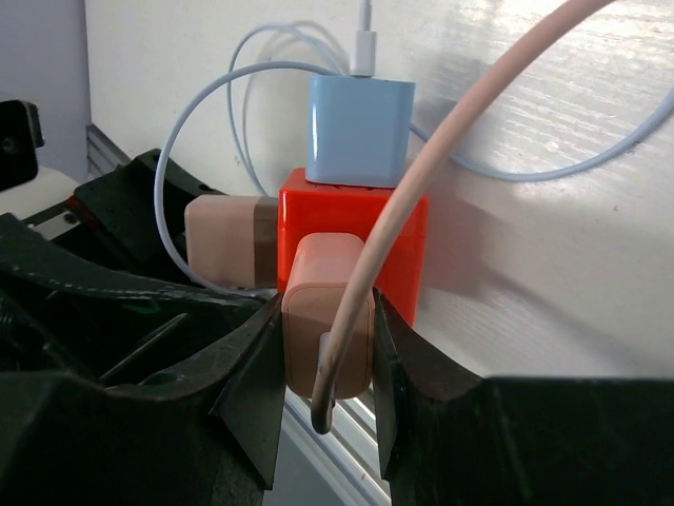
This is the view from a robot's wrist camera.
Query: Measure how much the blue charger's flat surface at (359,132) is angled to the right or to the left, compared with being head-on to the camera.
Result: 2° left
